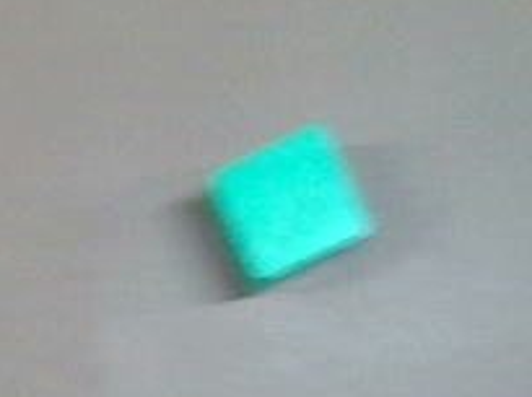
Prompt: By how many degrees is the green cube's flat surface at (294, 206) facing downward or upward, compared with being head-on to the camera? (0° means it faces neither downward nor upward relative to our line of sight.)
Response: 10 deg upward

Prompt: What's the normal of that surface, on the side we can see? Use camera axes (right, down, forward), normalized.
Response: [0.11, -0.18, -0.98]

